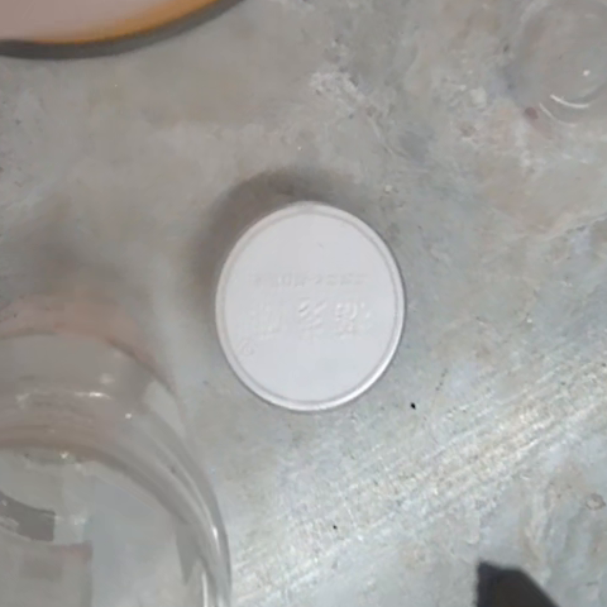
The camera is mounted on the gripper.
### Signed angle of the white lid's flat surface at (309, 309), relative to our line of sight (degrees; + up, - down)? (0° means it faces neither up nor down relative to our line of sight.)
-11

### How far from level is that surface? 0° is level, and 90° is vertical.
3 degrees

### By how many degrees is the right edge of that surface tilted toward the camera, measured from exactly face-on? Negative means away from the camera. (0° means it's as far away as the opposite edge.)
-11

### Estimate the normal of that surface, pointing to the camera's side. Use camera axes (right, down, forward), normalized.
[0.18, 0.18, -0.97]

